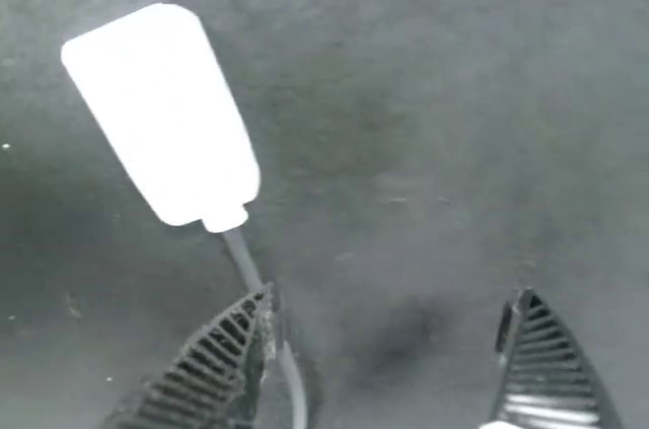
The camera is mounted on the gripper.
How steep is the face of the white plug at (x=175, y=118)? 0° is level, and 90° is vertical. 2°
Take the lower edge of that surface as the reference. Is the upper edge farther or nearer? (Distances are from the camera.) nearer
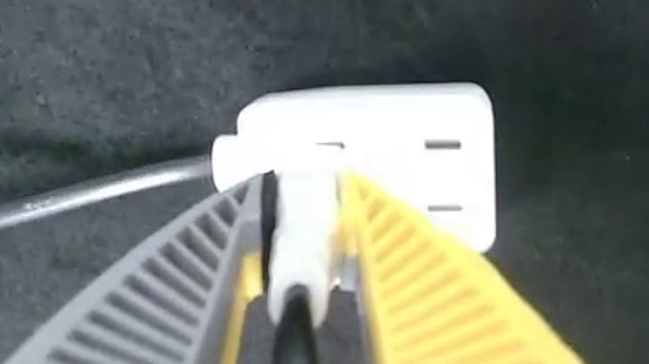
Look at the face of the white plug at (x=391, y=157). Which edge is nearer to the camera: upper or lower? the upper edge
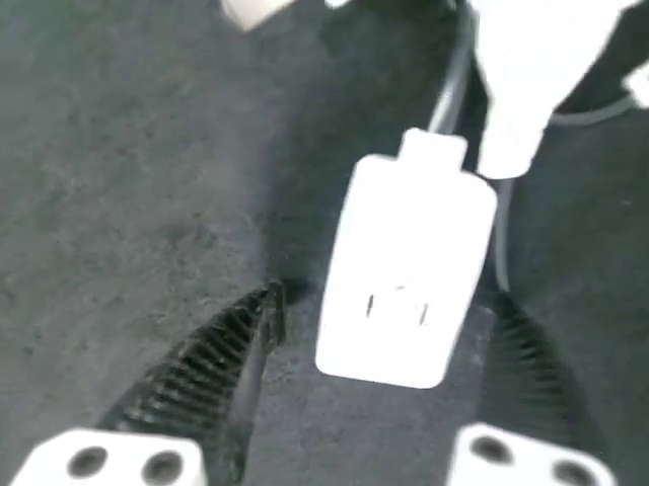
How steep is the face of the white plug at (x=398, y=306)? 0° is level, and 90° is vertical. 6°
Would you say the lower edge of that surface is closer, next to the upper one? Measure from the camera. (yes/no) no
